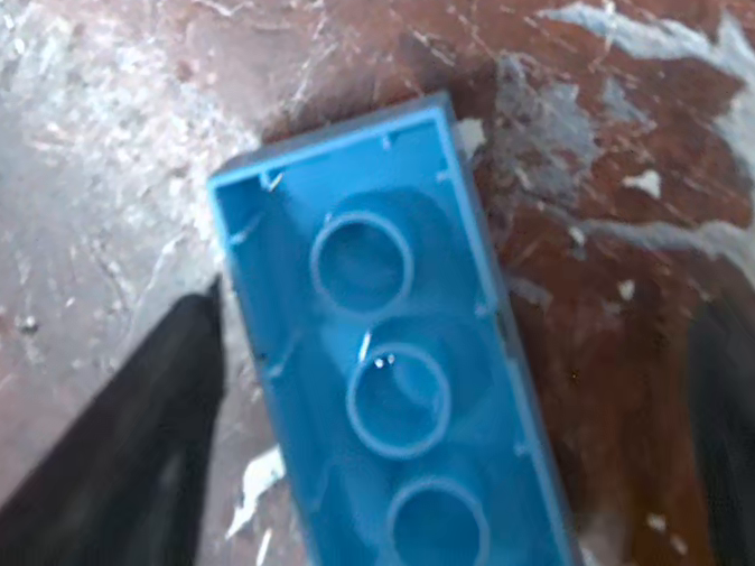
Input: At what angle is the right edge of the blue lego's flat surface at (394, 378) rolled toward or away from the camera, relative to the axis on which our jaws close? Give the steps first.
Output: Normal (right, down, forward): x=-0.22, y=0.42, z=-0.88
Line between the fingertips: x=1.00, y=0.01, z=-0.07
Result: 9° toward
